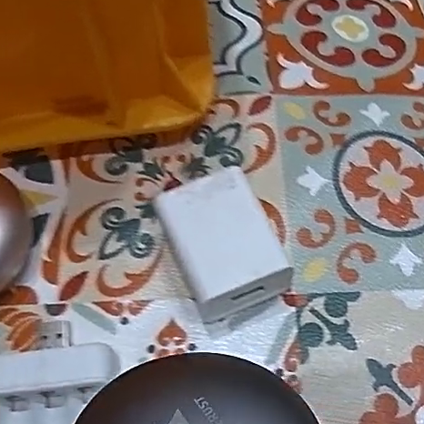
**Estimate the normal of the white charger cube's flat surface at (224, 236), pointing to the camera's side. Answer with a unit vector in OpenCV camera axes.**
(-0.08, -0.49, -0.87)

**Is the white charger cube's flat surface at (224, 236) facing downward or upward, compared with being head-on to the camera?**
up

